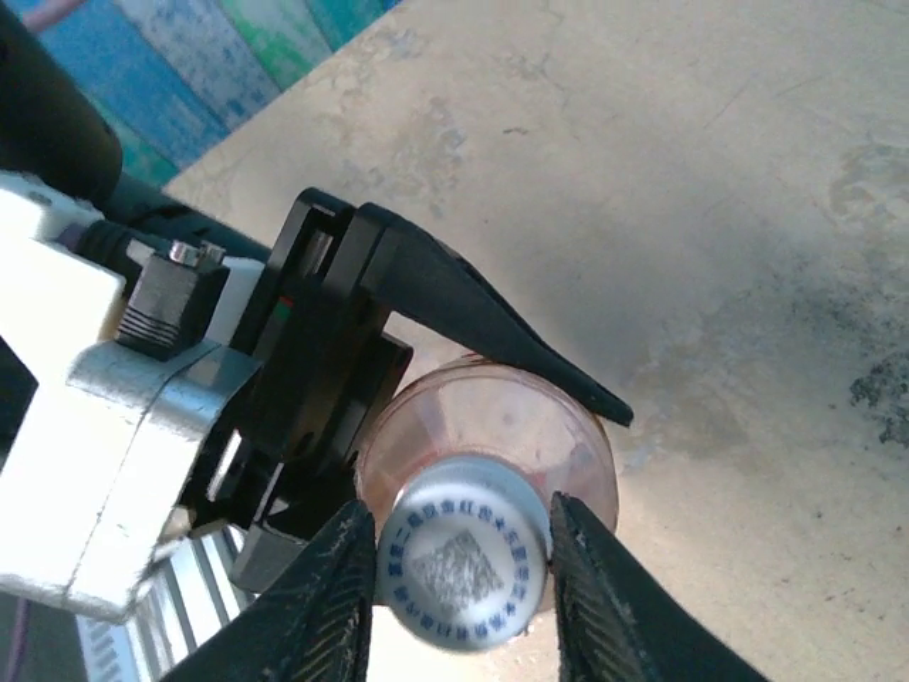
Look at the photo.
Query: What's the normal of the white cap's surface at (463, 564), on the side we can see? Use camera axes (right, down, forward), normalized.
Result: [-0.09, -0.05, -0.99]
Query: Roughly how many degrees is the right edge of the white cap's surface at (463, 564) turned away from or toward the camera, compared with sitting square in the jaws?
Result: toward by 4°
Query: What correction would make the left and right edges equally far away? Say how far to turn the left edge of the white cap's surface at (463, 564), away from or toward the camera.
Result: turn it toward the camera by 4°
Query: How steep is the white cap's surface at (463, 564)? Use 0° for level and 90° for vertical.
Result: 24°
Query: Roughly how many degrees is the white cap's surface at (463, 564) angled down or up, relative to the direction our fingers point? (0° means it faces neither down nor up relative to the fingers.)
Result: up by 31°
